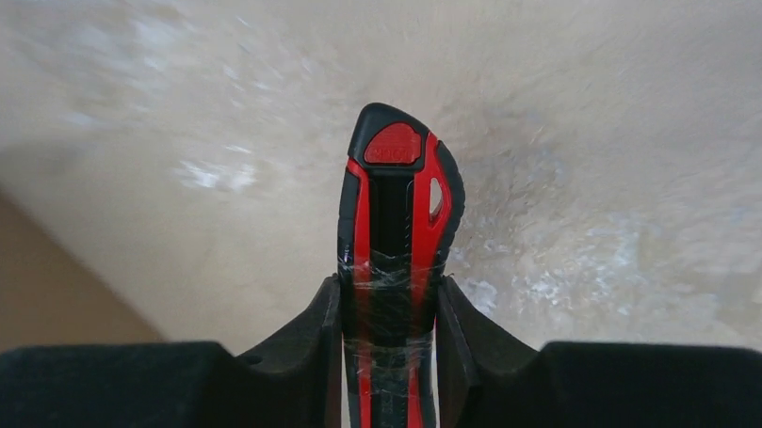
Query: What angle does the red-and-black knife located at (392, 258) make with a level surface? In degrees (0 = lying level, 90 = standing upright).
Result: 3 degrees
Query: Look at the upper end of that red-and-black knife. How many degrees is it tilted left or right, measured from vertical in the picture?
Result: right by 1 degree
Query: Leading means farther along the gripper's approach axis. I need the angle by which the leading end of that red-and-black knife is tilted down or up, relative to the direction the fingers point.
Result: up by 56 degrees
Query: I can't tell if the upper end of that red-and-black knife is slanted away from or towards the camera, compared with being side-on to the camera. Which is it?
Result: towards the camera
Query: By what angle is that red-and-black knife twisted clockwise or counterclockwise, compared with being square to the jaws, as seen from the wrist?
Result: clockwise by 2 degrees
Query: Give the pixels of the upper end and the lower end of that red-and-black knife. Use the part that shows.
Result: (396, 103) and (387, 427)
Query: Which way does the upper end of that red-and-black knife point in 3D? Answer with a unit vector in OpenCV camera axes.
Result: [0.02, -0.97, -0.22]
